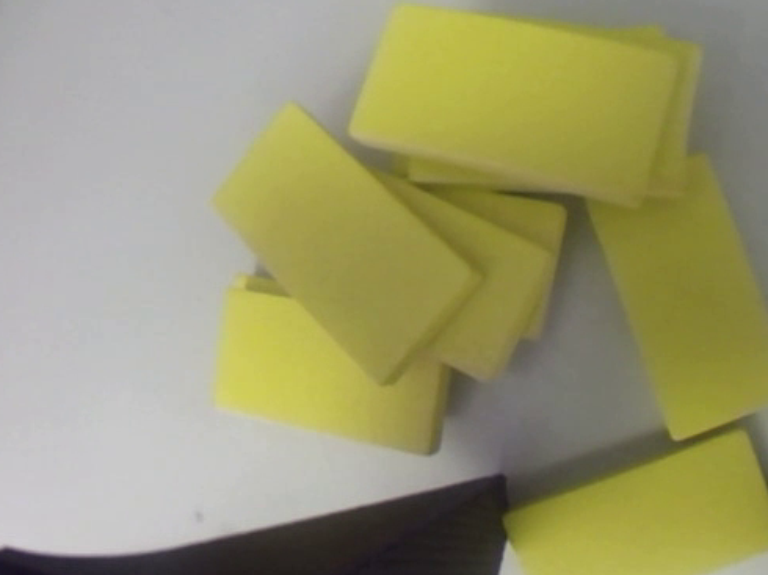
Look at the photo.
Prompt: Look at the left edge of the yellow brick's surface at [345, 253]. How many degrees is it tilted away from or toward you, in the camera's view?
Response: Away from me by 24 degrees.

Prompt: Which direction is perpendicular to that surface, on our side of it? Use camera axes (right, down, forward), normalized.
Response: x=-0.35, y=-0.09, z=-0.93

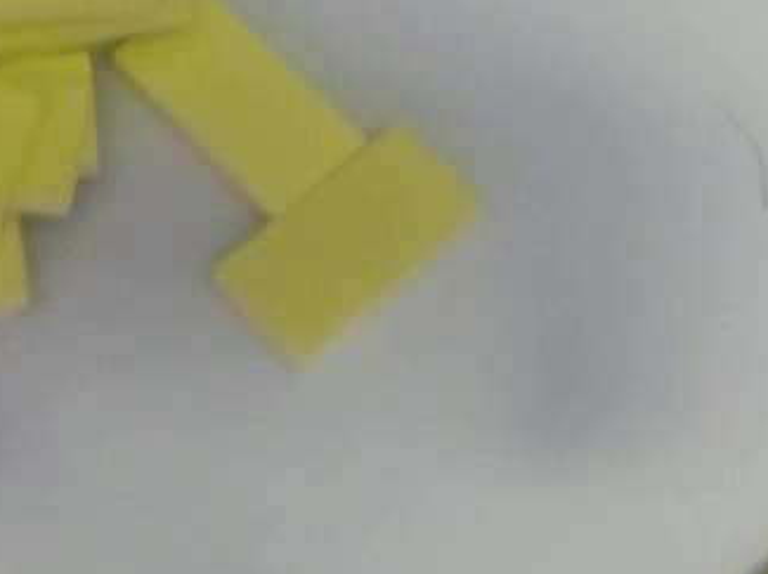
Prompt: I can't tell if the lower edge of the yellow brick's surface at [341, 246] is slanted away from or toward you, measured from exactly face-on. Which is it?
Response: Toward me.

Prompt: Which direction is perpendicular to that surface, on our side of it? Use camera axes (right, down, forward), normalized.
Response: x=0.14, y=-0.31, z=-0.94

